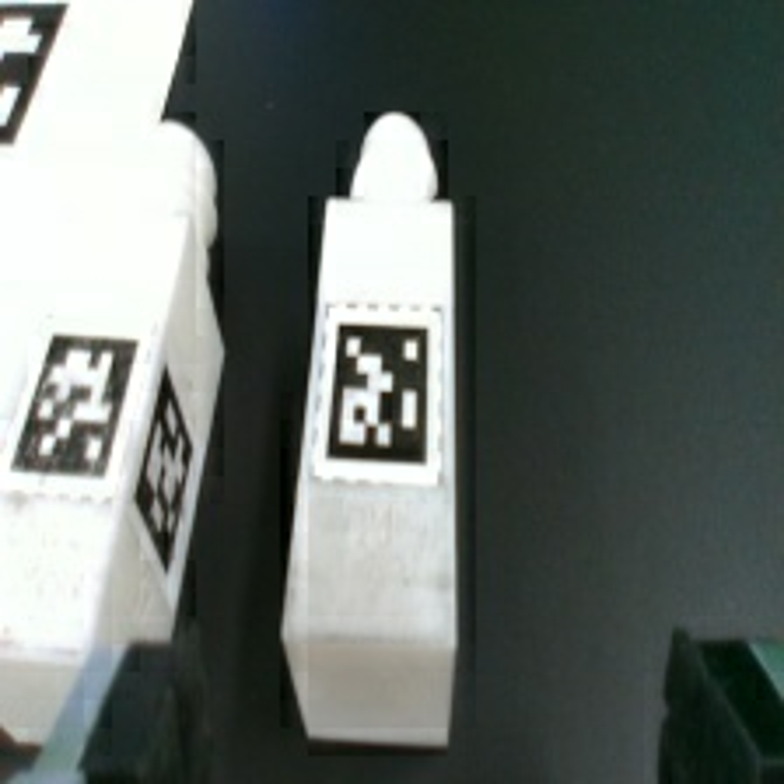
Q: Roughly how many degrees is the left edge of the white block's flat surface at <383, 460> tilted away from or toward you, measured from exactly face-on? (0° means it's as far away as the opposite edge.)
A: away by 3°
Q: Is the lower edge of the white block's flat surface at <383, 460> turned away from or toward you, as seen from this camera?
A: toward
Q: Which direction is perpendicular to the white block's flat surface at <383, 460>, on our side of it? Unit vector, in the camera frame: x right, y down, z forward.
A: [-0.04, -0.62, -0.78]
